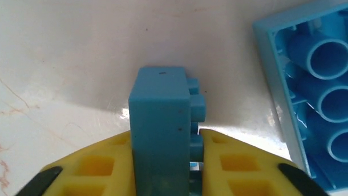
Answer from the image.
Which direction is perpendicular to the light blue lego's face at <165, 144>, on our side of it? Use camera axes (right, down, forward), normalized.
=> [0.00, 0.42, -0.91]
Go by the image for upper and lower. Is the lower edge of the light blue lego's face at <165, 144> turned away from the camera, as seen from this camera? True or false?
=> True.
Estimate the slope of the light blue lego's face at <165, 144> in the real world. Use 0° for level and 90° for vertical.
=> 5 degrees.
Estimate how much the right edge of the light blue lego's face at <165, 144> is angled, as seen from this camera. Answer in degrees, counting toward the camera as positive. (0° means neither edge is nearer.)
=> 3
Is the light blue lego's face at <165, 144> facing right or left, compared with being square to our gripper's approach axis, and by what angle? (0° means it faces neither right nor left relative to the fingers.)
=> 1 degree left.
